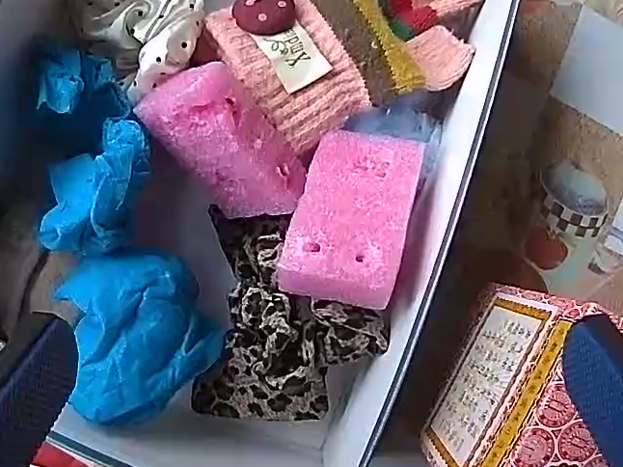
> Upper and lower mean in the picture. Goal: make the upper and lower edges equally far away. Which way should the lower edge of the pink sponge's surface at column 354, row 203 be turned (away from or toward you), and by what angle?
turn it 36° away from me
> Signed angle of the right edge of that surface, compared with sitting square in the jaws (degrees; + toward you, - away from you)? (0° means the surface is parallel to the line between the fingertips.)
5
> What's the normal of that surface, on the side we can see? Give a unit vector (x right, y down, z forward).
[-0.09, -0.55, -0.83]
